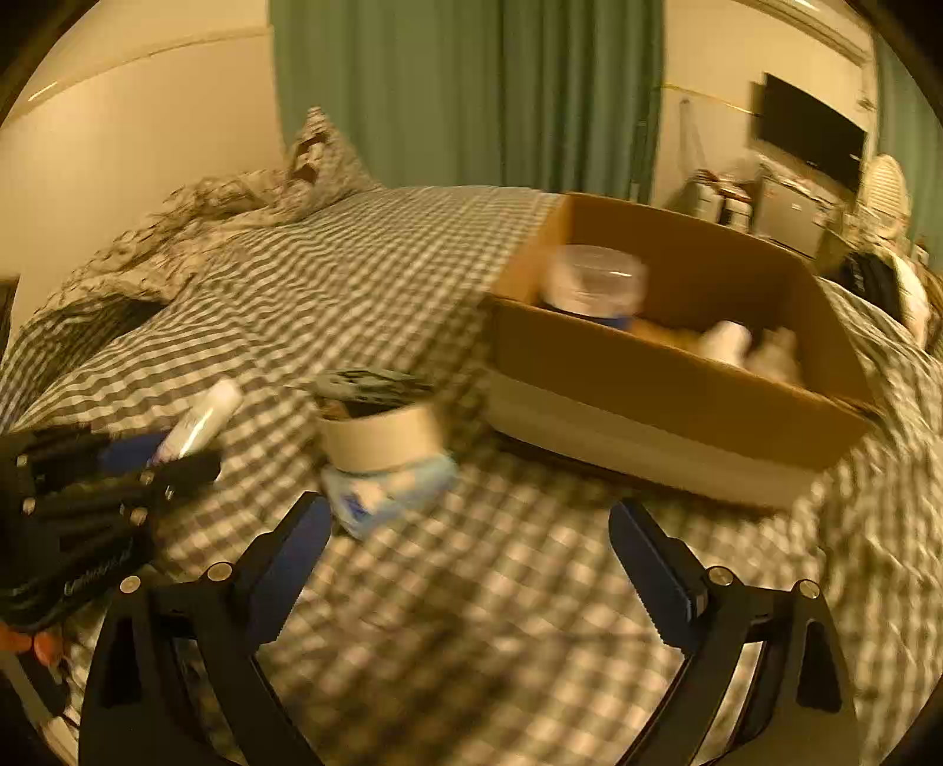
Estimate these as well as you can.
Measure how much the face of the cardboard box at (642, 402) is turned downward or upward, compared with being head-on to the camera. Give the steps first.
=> Normal (right, down, forward): x=-0.40, y=0.64, z=-0.65
Result: 43° downward
